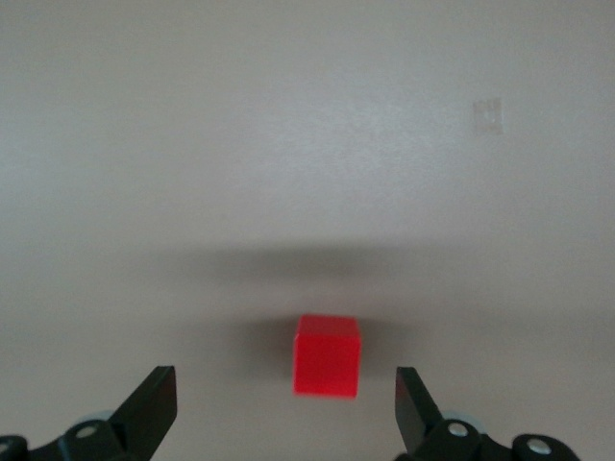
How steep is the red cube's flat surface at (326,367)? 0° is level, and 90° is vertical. 3 deg.
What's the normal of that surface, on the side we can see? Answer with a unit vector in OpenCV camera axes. (-0.05, 0.03, -1.00)
